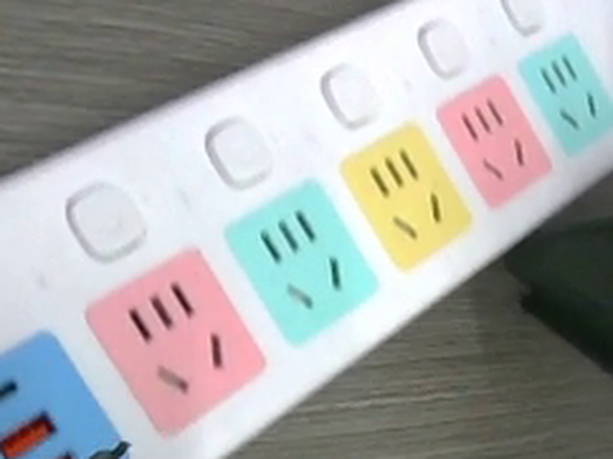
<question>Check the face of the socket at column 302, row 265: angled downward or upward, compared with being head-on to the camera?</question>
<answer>upward</answer>
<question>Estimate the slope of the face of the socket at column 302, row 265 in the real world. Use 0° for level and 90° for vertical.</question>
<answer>2 degrees</answer>
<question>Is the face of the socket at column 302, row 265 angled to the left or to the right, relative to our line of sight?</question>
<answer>to the right</answer>
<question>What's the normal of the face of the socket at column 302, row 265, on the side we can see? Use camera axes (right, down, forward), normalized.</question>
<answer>x=0.49, y=-0.32, z=-0.81</answer>
